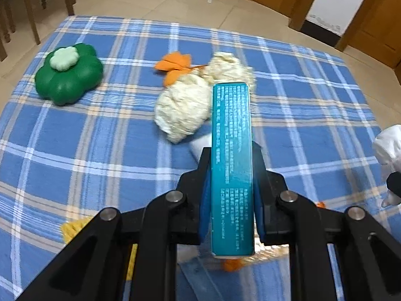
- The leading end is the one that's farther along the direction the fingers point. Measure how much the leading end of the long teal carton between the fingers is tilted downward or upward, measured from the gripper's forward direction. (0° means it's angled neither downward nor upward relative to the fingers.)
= 45° up
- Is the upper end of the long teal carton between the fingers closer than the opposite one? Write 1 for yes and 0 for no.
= 0
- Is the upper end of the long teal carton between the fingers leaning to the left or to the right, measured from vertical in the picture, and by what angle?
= 0°
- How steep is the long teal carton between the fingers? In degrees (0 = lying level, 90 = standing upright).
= 13°
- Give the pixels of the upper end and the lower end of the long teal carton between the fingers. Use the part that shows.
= (232, 81) and (232, 258)
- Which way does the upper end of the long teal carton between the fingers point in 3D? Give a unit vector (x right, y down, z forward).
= [0.06, -0.96, 0.26]
